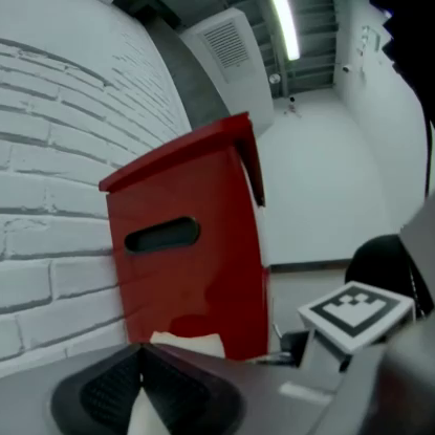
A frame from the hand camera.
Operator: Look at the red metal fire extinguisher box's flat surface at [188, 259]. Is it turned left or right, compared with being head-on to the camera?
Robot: left
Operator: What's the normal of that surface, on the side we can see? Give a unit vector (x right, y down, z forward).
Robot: (-0.22, -0.09, -0.97)
